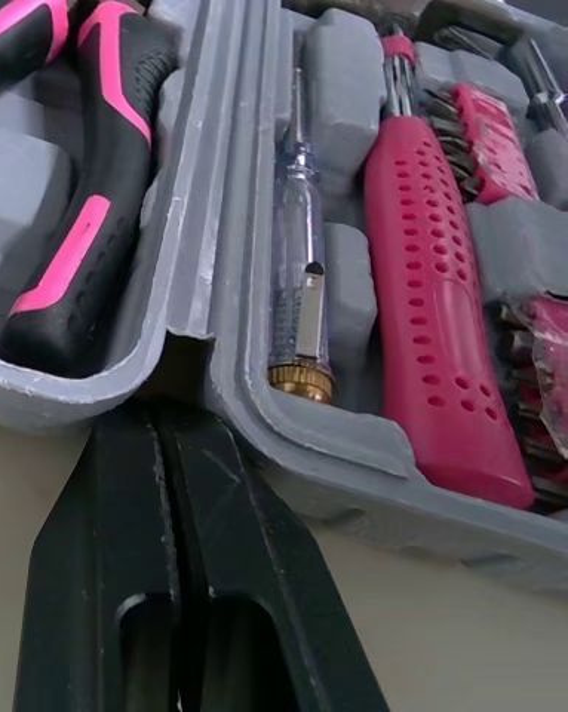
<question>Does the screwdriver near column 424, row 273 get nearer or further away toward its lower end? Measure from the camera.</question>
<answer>Nearer.</answer>
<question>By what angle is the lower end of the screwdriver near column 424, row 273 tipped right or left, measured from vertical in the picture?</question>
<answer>Right by 9 degrees.</answer>
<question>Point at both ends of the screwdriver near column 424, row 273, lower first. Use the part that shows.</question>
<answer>column 460, row 509 and column 385, row 29</answer>
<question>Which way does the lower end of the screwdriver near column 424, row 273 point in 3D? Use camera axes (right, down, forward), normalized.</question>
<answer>(-0.03, 0.80, -0.60)</answer>
